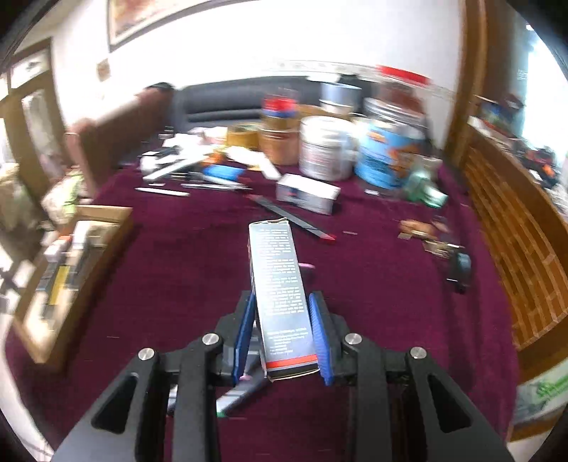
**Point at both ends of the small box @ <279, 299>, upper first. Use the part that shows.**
<268, 220> and <292, 377>

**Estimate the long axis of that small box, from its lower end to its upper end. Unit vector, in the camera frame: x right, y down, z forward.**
(-0.15, -0.81, 0.56)

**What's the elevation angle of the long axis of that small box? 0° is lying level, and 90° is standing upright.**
10°

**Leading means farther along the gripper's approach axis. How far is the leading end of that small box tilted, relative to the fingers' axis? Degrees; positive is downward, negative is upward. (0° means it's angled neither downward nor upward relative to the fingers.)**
-43

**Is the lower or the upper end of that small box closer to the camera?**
The lower end

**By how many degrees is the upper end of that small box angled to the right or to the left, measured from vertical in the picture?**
9° to the left

